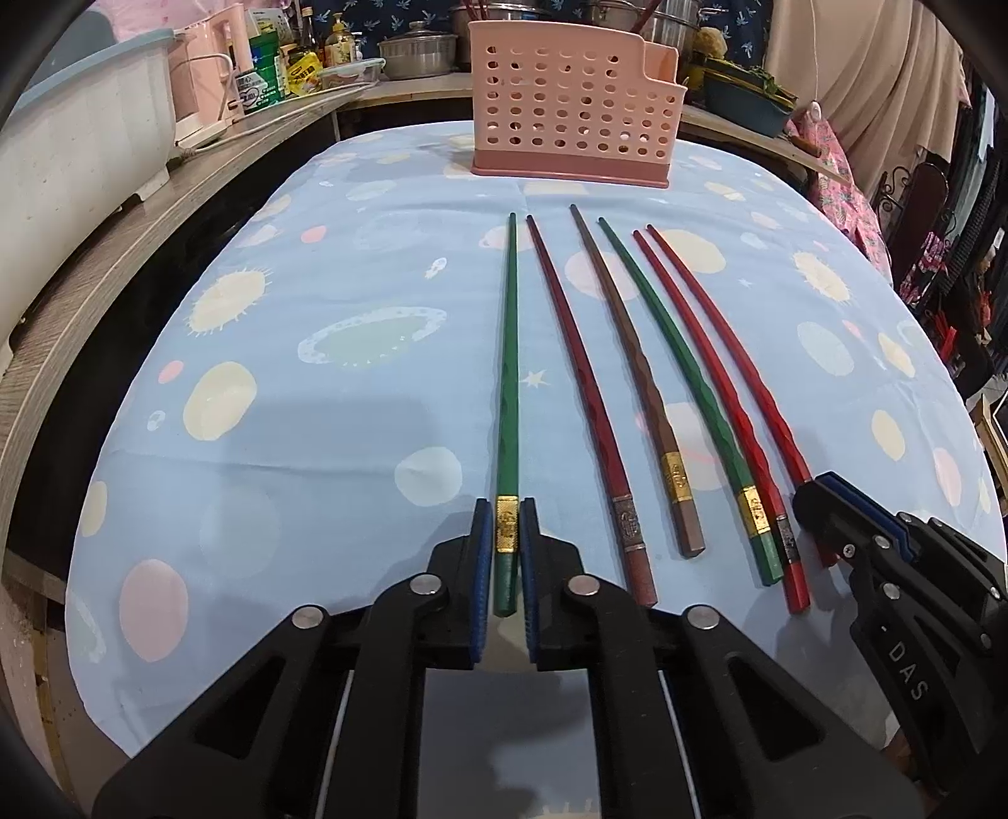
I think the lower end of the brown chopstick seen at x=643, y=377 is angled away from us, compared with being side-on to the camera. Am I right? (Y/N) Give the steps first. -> Ends: lower x=694, y=556; upper x=571, y=204
Axis, upper to lower (right, down, forward): x=0.07, y=0.82, z=-0.57
Result: N
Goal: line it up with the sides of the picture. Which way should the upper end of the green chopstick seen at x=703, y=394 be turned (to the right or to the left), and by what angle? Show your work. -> Ends: upper x=599, y=218; lower x=775, y=583
Result: turn it right by 26°
